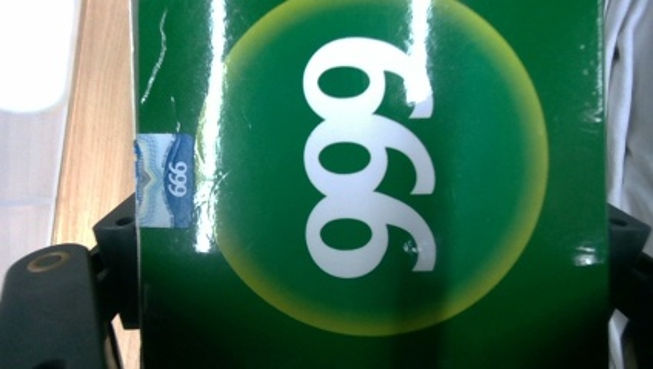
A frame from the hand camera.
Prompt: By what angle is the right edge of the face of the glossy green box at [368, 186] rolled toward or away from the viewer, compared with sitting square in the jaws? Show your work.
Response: Normal (right, down, forward): x=0.00, y=0.07, z=-1.00
Line between the fingertips: x=1.00, y=0.00, z=0.00
Result: 0°

